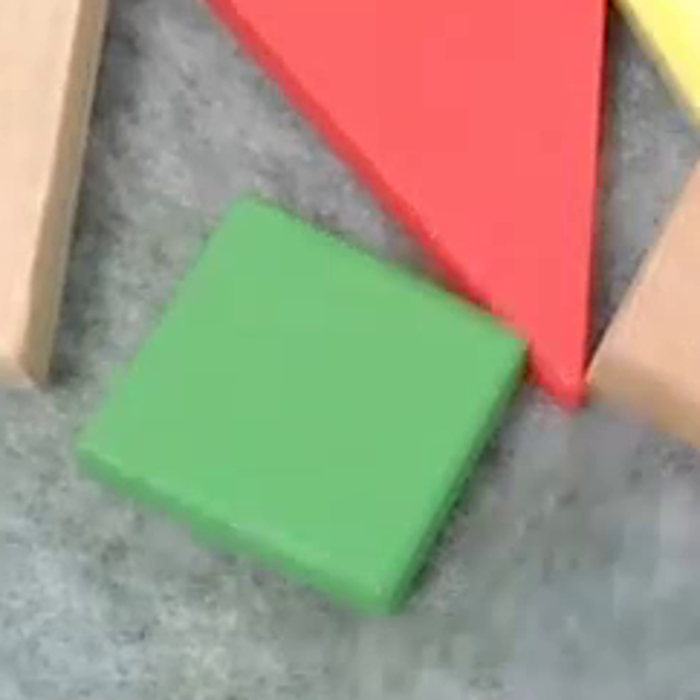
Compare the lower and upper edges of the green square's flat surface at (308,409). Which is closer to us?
lower
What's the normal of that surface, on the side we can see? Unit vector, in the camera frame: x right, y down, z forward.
[-0.03, -0.42, -0.91]
